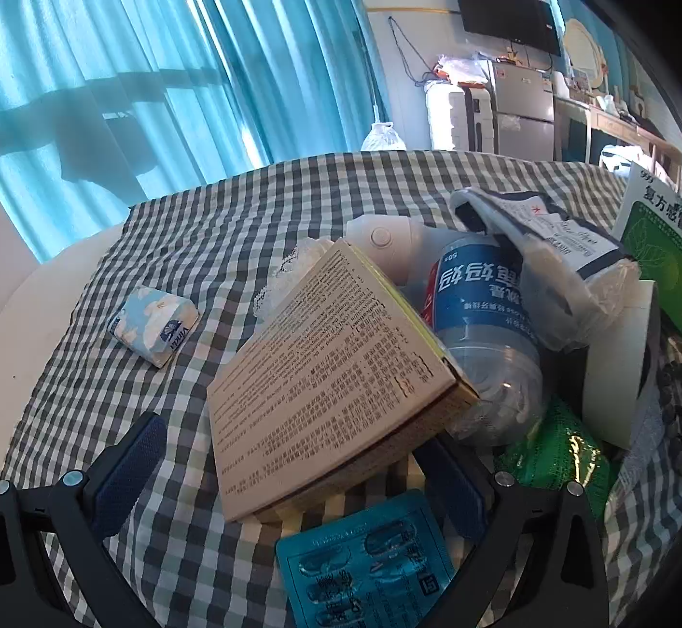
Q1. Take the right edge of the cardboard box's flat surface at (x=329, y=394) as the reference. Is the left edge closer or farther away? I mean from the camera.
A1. farther away

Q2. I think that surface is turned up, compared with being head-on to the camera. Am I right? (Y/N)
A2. Y

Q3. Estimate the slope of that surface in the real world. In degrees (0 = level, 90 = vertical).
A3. 31°

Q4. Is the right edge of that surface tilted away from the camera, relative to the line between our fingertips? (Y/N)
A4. N

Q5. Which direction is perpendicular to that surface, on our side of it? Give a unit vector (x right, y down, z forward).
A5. [-0.62, -0.39, -0.68]

